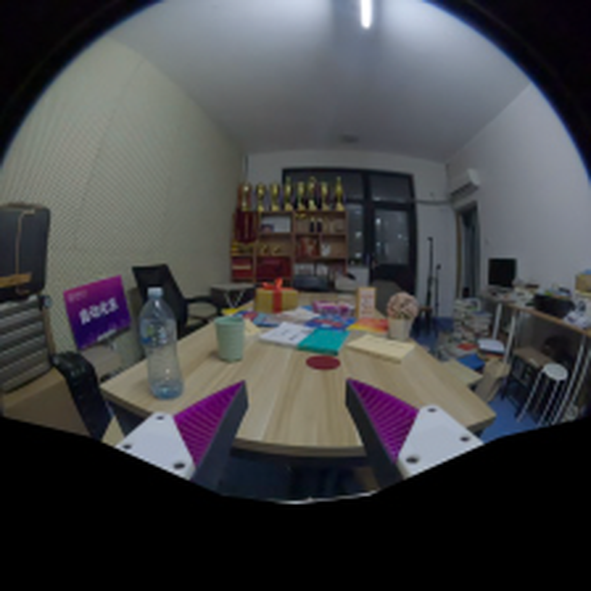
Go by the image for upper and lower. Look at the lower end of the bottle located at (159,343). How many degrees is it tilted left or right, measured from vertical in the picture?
Right by 7°
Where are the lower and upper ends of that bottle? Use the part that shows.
(169,397) and (155,288)
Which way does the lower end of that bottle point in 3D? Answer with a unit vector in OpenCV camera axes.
(0.02, 1.00, 0.05)
